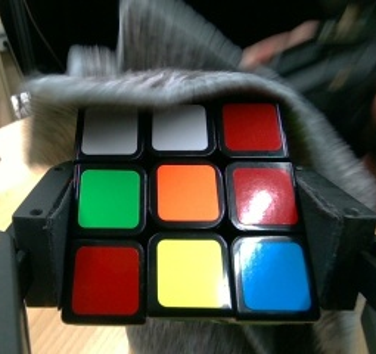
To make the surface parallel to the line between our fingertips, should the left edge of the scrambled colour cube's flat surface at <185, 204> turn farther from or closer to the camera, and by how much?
Turn it closer to the camera by 3 deg.
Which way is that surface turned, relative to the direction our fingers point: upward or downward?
Up.
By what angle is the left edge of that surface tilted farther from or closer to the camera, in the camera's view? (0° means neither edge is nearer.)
Closer by 4 deg.
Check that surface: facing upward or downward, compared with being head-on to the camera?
Up.
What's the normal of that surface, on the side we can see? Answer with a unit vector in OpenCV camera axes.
x=0.07, y=-0.39, z=-0.92
